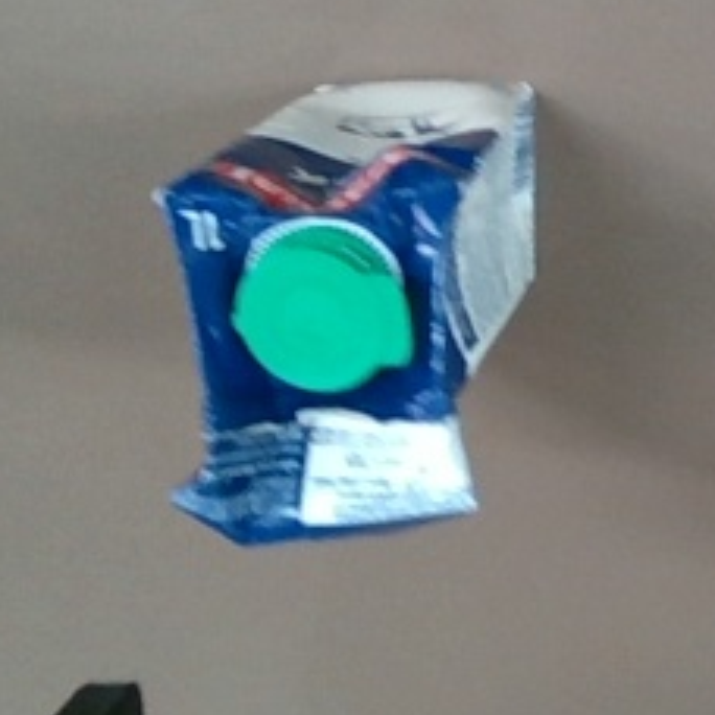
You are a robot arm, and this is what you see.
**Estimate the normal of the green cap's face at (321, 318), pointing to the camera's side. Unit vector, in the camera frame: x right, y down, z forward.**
[-0.23, 0.37, -0.90]

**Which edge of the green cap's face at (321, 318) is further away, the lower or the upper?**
the lower edge

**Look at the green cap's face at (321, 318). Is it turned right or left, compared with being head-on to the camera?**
left

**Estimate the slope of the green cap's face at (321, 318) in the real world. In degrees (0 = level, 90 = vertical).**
4 degrees

